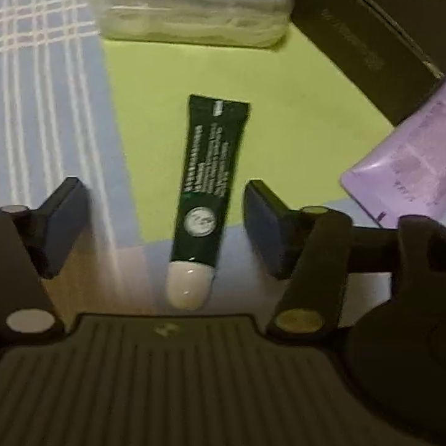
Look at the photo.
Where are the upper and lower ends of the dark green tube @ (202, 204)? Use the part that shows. (217, 98) and (185, 309)
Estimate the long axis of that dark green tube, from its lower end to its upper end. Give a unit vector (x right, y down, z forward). (0.12, -0.96, 0.25)
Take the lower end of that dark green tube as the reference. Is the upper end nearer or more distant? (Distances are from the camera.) more distant
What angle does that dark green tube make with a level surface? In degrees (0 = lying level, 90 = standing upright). 3 degrees
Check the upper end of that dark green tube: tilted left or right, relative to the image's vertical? right
